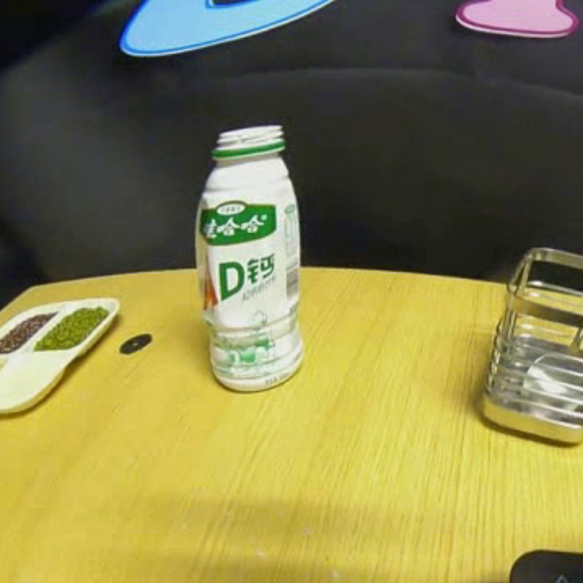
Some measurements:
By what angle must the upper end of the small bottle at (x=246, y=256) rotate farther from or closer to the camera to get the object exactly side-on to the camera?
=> turn it 16° farther from the camera
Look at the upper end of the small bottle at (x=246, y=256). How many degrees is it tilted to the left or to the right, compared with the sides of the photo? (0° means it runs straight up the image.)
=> 2° to the left
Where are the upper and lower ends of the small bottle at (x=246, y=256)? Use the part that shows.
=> (x=250, y=128) and (x=261, y=389)
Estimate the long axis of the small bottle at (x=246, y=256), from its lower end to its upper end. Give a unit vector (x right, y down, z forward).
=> x=-0.08, y=-0.94, z=-0.33
